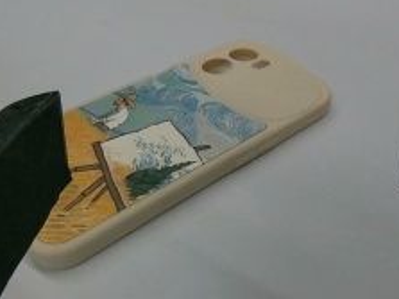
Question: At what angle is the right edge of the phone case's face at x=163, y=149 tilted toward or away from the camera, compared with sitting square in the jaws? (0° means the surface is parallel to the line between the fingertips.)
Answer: 1° toward.

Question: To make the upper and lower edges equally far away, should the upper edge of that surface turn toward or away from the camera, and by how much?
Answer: Turn it 42° toward the camera.

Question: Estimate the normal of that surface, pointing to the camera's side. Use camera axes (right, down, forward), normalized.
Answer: (-0.01, -0.67, -0.74)

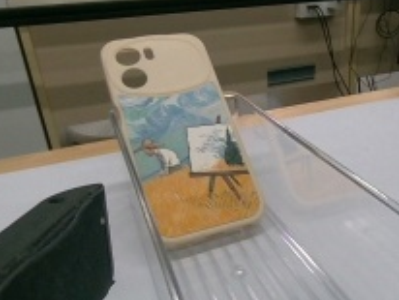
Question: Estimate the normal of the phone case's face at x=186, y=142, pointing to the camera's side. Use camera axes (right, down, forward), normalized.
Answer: (0.13, -0.49, -0.86)

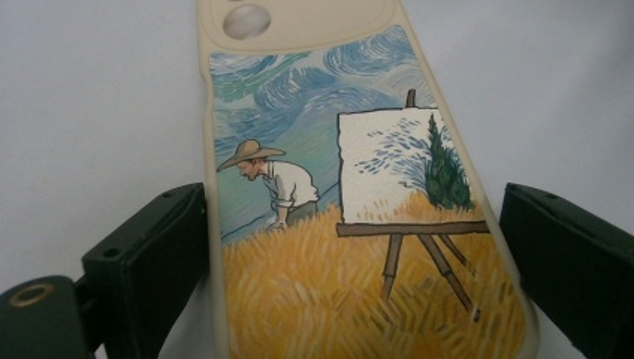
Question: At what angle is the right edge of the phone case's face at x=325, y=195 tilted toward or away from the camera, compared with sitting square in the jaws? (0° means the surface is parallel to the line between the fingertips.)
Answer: 3° toward.

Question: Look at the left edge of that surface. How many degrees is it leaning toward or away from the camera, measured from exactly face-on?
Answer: 2° away.

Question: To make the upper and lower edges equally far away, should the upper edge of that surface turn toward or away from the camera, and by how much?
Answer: Turn it 26° toward the camera.

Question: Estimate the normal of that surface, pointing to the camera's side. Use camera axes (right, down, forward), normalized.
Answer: (-0.05, -0.48, -0.87)

